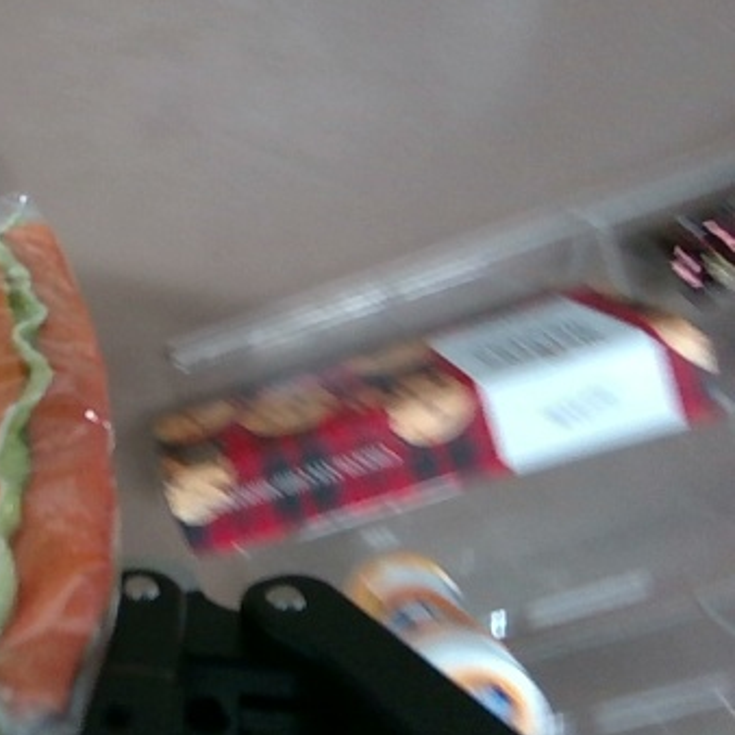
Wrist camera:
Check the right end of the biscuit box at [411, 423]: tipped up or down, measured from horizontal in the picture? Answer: up
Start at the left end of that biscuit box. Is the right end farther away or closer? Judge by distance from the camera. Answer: farther away
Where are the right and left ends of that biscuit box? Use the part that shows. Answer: [705, 336] and [165, 495]
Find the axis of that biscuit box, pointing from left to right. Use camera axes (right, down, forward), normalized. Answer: x=0.93, y=-0.32, z=0.17
